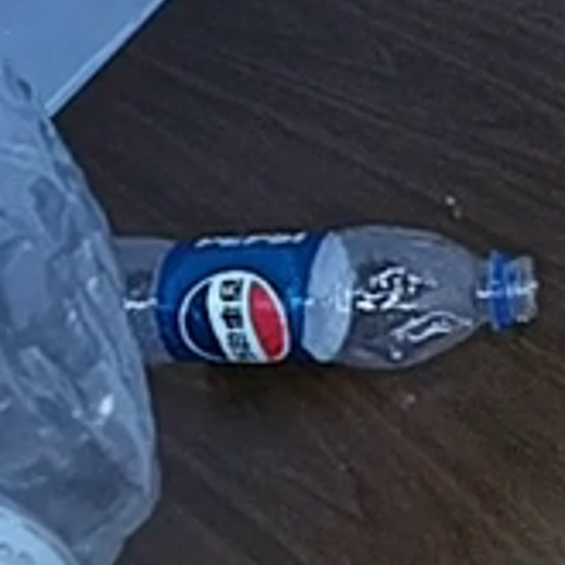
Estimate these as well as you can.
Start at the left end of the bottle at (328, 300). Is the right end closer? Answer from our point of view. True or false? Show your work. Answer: Ends: right (536, 289); left (120, 306)
Axis, left to right (right, down, forward): x=0.97, y=-0.03, z=-0.23
Result: True.
